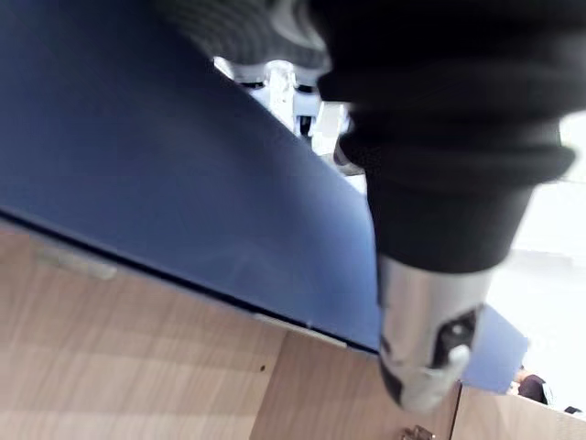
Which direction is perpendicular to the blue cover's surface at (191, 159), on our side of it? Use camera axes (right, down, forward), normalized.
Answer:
[0.52, 0.11, -0.85]
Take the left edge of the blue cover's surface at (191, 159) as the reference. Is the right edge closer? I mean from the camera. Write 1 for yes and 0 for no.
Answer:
0
